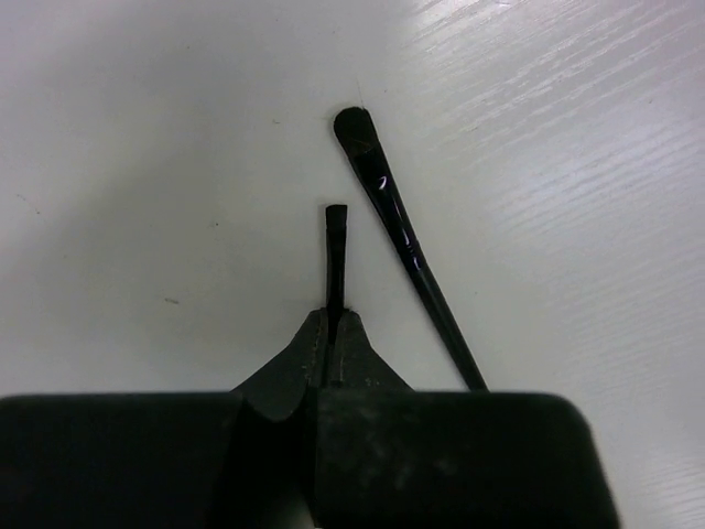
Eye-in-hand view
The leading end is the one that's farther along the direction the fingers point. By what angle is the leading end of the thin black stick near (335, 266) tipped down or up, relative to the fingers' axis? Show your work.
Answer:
Ends: upper (336, 204); lower (334, 327)
Axis, lower to upper (right, down, forward): [0.03, -0.89, -0.46]
Fingers: [0.00, -0.76, 0.65]
Result: 68° up
